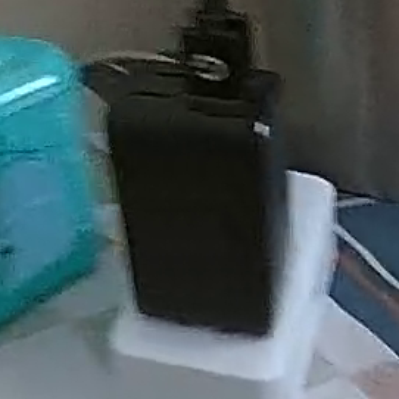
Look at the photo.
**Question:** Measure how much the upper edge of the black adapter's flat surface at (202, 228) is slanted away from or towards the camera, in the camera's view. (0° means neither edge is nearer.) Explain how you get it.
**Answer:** Normal (right, down, forward): (-0.17, 0.53, -0.83)
Result: 34° towards

